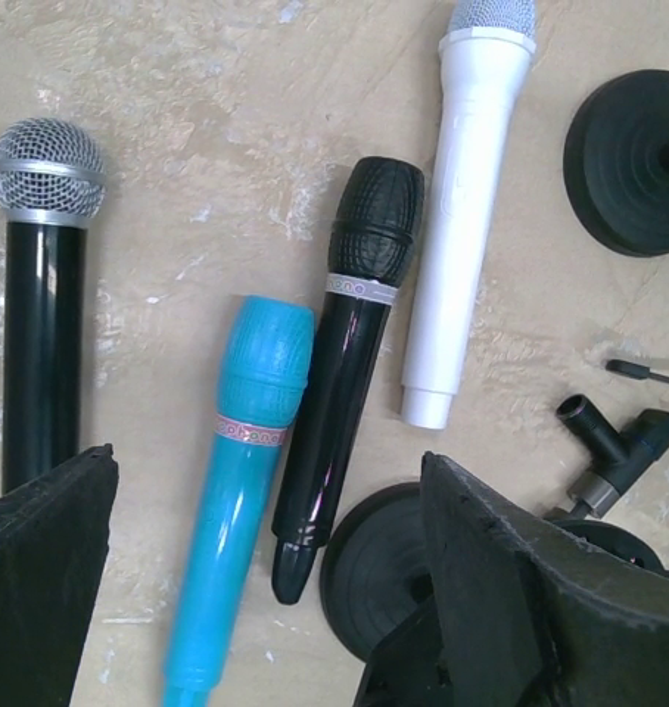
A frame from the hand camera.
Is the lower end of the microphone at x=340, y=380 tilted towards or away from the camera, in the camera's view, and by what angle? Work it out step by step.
Ends: lower x=282, y=603; upper x=397, y=160
Axis, upper to lower (right, down, forward): [-0.25, 0.97, 0.07]
Result: Away from the camera by 7°.

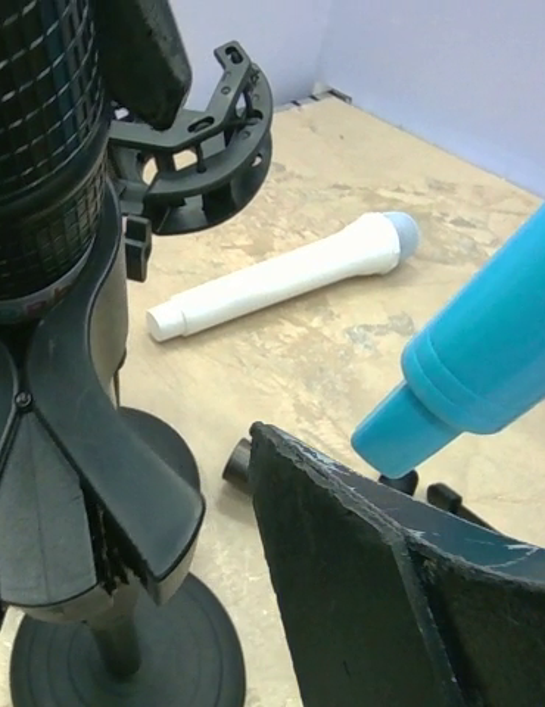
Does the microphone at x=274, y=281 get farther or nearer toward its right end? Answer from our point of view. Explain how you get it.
Ends: right x=419, y=230; left x=146, y=326
Axis, left to right (right, down, forward): [0.84, -0.33, 0.43]
Result: Farther.

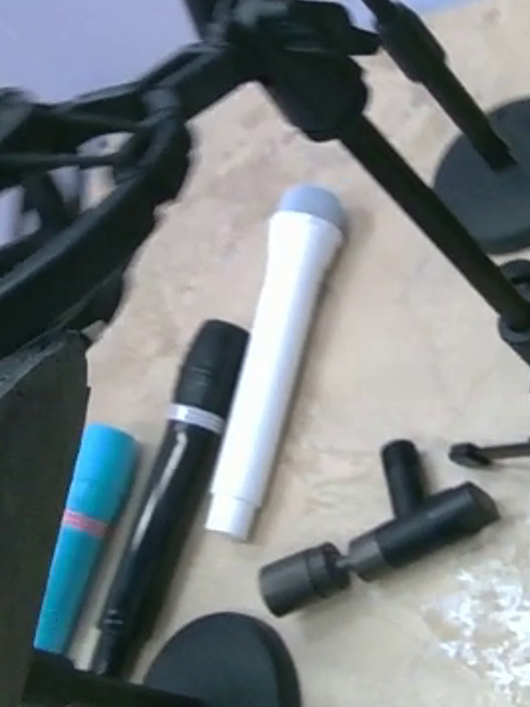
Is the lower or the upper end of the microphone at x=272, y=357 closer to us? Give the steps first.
Ends: upper x=318, y=186; lower x=224, y=536
Axis, lower to upper (right, down, forward): [0.25, -0.93, 0.27]
Result: The lower end.

